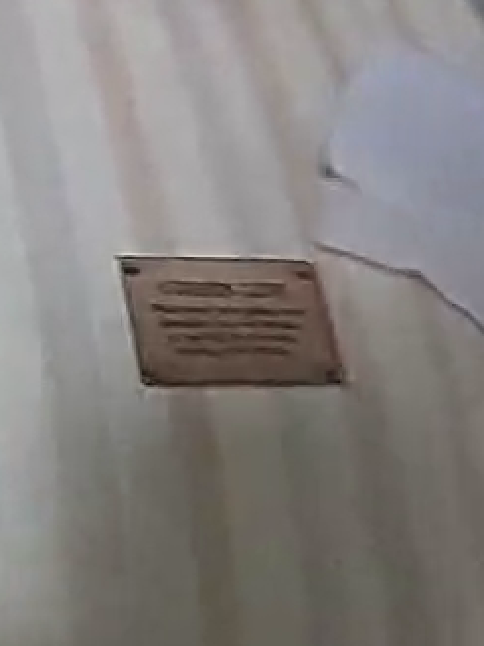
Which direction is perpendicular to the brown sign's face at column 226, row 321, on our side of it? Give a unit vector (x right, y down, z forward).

x=0.33, y=-0.54, z=-0.77

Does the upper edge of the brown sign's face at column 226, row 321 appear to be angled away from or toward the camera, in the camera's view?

Away.

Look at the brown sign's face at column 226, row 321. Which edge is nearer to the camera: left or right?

The left edge.

